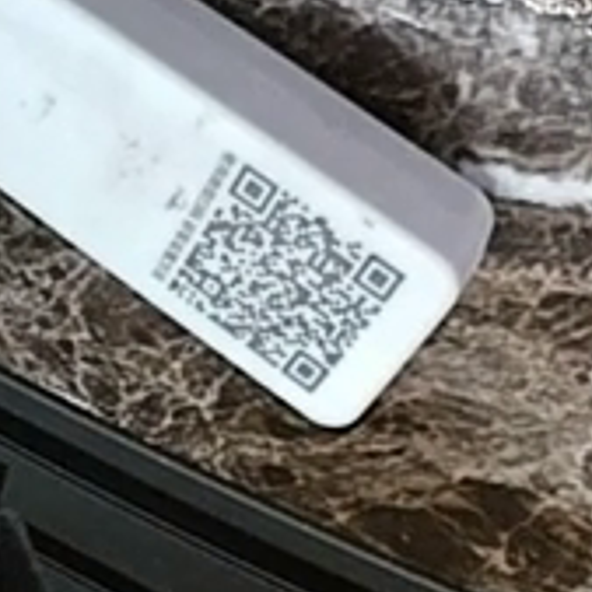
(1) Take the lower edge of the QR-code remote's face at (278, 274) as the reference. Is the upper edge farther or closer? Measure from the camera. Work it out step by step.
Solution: Normal (right, down, forward): [-0.36, 0.51, -0.78]
Result: Closer
